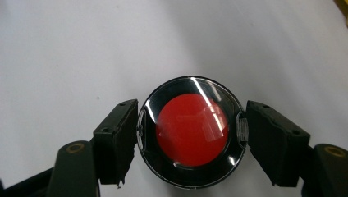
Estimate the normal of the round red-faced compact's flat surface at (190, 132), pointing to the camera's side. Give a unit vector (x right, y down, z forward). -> x=-0.03, y=-0.16, z=-0.99
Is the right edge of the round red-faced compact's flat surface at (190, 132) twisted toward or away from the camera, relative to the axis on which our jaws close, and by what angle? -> toward by 2°
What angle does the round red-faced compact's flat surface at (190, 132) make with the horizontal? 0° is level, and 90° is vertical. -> 2°
